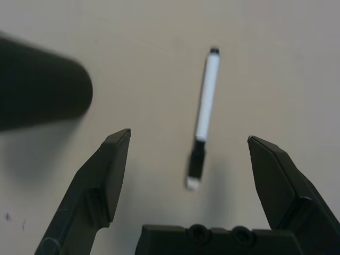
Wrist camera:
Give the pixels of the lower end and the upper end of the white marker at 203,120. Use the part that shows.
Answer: 193,189 and 214,48
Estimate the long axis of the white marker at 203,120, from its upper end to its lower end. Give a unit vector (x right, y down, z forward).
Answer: [-0.13, 0.98, 0.15]
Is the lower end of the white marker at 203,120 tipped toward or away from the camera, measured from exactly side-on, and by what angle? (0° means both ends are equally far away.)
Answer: away by 6 degrees
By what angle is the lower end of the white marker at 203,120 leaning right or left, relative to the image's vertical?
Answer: left by 9 degrees
